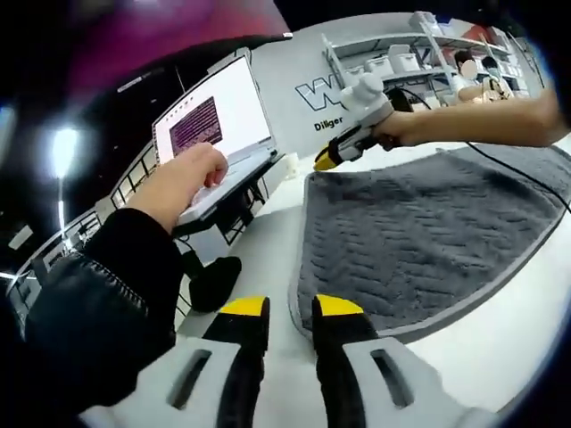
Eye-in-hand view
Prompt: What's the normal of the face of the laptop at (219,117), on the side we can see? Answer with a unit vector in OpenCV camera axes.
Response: (-0.31, 0.21, -0.93)

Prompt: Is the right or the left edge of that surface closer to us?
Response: right

